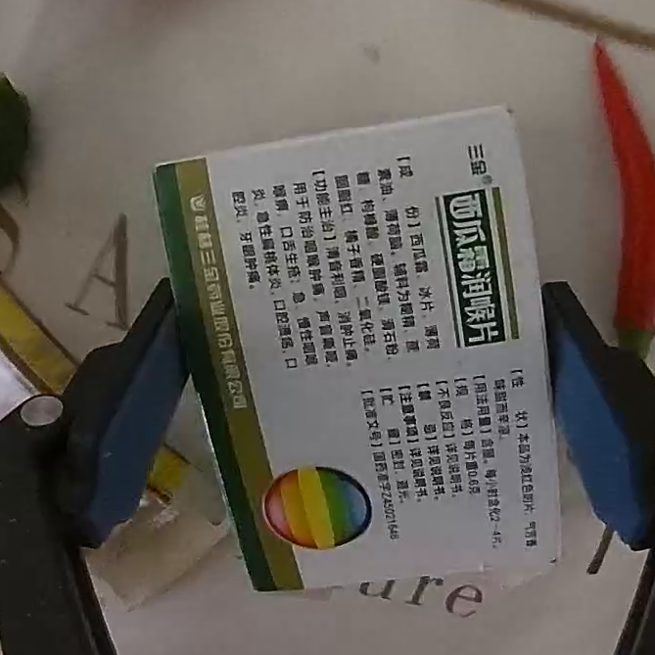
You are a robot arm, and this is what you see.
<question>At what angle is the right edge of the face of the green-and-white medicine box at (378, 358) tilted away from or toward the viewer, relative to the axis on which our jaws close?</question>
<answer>Toward by 4 degrees</answer>
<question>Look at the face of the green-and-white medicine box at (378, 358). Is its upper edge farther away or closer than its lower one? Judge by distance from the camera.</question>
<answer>Closer</answer>
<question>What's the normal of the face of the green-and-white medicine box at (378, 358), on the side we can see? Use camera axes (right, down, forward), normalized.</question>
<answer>[-0.12, 0.23, -0.97]</answer>
